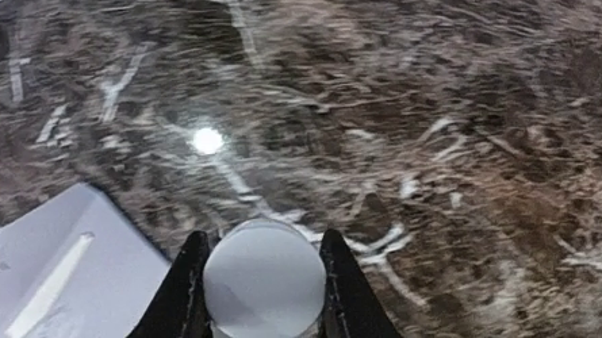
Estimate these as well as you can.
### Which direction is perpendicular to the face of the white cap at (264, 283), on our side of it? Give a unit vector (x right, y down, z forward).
x=0.03, y=-0.07, z=-1.00

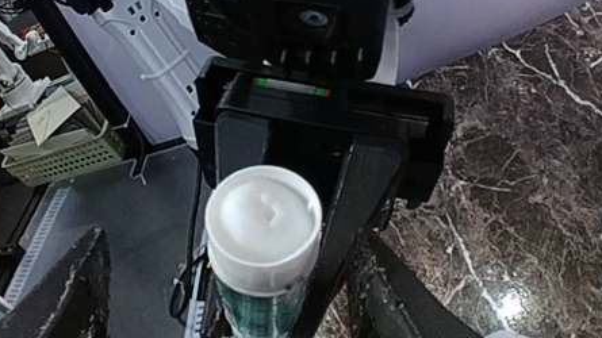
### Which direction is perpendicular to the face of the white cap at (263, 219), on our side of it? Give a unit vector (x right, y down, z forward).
x=0.00, y=-0.35, z=-0.94

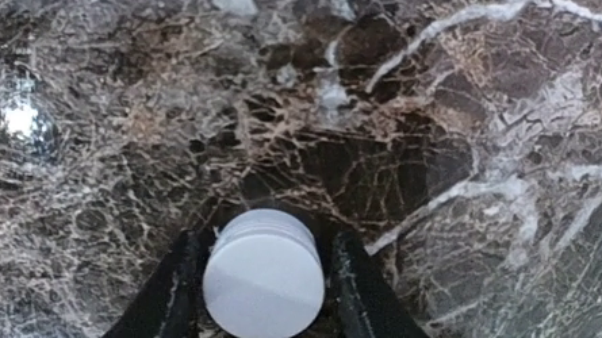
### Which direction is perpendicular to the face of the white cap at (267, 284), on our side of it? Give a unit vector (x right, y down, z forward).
x=0.03, y=0.13, z=-0.99

